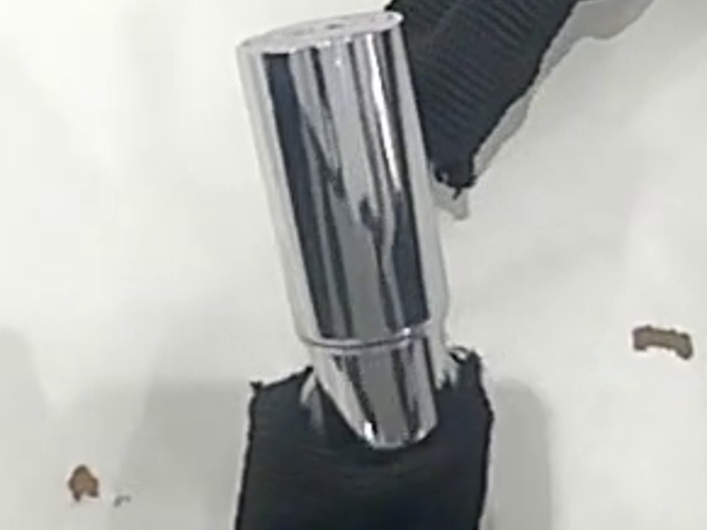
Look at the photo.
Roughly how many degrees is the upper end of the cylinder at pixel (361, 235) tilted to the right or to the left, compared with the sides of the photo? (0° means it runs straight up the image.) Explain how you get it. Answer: Ends: upper (322, 22); lower (399, 447)
Result: to the left by 10°
